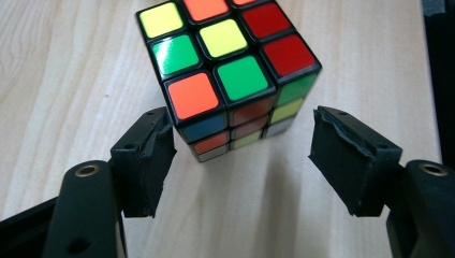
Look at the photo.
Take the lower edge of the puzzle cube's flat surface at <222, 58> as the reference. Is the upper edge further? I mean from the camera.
Yes
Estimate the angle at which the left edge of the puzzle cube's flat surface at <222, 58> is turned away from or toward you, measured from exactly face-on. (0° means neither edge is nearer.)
Away by 3 deg
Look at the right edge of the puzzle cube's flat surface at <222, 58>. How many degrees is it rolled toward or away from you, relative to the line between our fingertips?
Toward by 1 deg
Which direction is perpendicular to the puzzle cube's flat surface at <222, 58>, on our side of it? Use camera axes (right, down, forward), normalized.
[-0.02, -0.30, -0.95]
